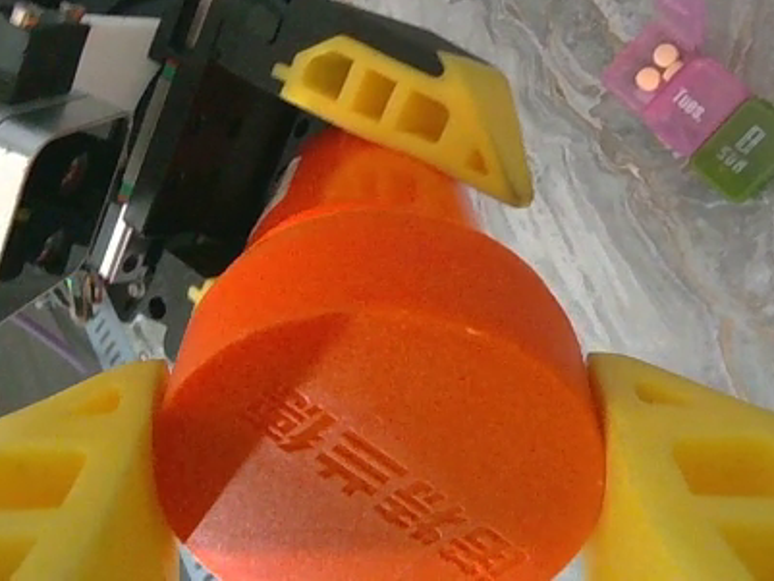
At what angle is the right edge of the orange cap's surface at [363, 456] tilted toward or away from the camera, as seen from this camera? Toward by 3°
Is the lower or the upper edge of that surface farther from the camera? Lower
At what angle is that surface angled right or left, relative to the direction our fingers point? Left by 2°
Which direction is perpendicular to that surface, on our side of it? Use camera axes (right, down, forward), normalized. (-0.01, 0.56, -0.83)
